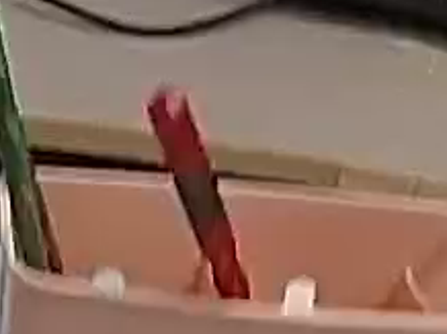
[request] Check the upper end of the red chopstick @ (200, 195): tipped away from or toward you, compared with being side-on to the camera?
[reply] toward me
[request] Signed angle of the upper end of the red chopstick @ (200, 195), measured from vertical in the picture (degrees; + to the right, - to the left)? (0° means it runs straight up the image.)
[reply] -20
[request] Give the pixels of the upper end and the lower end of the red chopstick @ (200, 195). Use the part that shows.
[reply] (161, 89) and (237, 301)
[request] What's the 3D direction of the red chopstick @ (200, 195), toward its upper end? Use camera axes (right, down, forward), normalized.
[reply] x=-0.21, y=-0.65, z=-0.73
